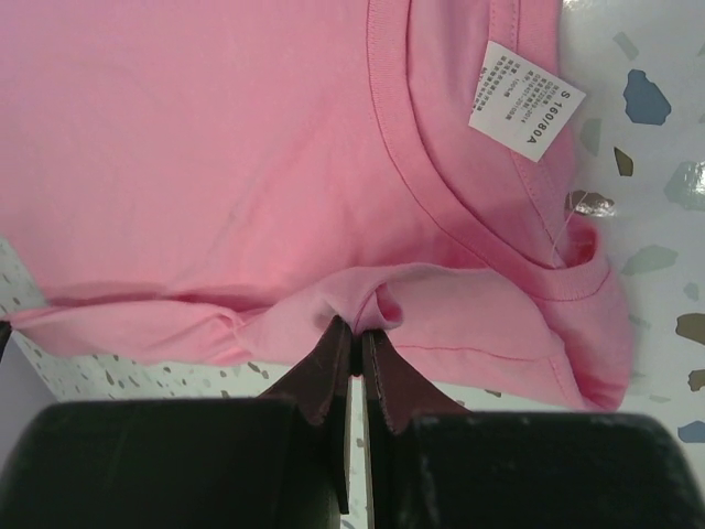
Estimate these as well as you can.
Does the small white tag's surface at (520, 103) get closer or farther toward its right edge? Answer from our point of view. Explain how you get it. Normal (right, down, forward): [-0.51, 0.43, -0.74]
Result: closer
